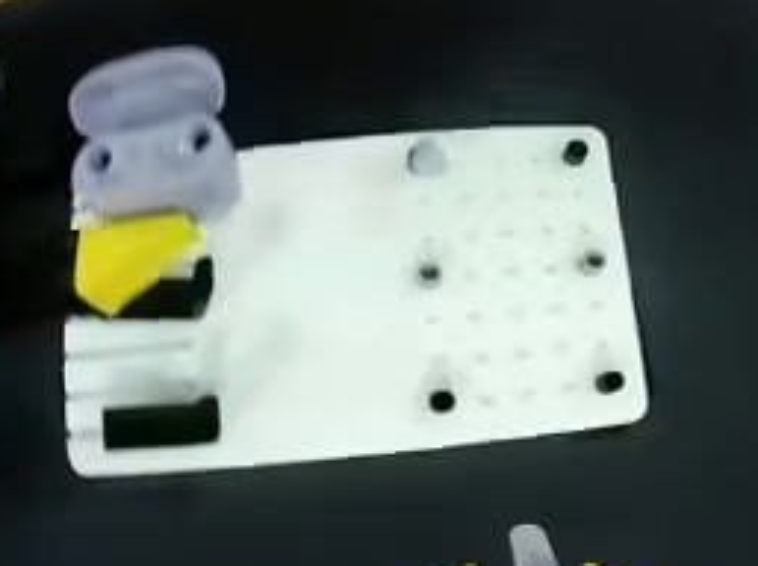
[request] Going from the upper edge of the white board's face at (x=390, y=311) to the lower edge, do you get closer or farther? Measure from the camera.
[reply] closer
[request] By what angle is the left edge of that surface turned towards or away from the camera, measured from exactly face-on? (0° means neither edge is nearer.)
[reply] away by 3 degrees
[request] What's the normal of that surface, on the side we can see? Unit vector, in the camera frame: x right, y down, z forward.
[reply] x=-0.07, y=-0.26, z=-0.96
